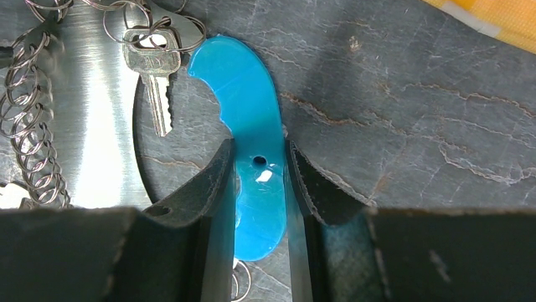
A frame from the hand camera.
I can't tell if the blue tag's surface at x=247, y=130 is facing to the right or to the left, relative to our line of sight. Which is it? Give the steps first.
Normal (right, down, forward): (-0.12, 0.43, -0.89)
Result: Left.
